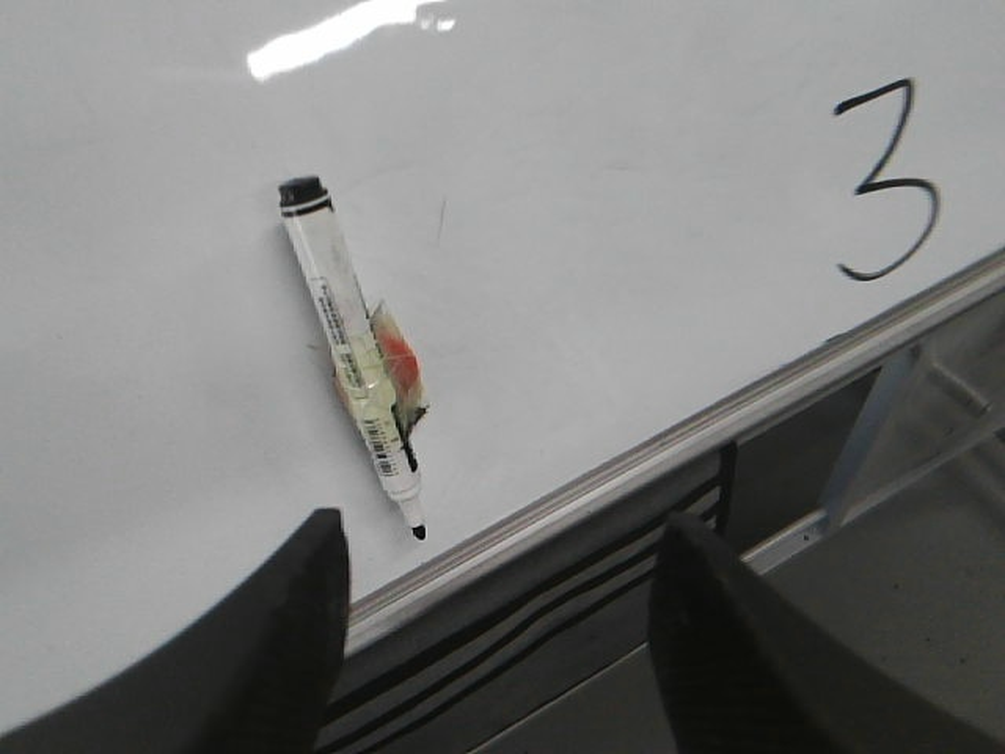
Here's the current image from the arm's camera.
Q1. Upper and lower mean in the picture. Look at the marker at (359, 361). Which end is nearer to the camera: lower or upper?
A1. upper

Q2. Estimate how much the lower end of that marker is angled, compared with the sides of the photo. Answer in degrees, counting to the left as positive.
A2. -19

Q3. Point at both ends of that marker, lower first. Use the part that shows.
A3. (419, 539) and (295, 178)

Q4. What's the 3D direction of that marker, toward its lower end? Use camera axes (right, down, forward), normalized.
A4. (0.22, 0.87, 0.45)

